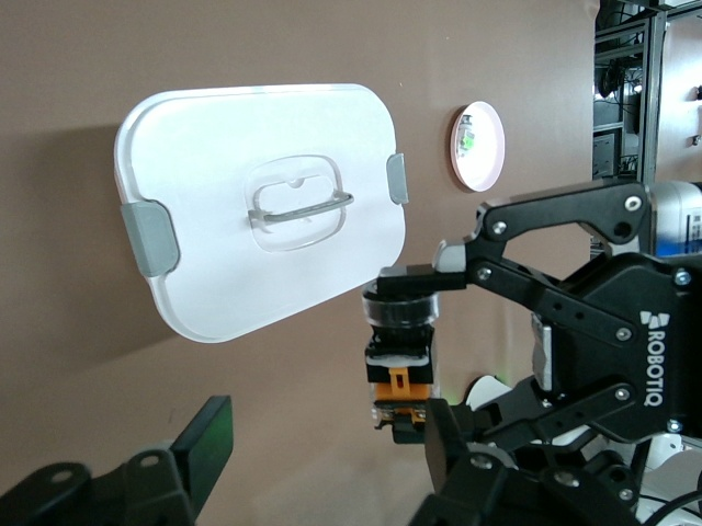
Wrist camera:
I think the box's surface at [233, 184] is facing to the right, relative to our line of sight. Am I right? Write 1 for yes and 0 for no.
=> 1
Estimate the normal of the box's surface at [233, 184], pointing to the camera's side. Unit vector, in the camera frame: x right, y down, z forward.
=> x=0.65, y=0.11, z=-0.75
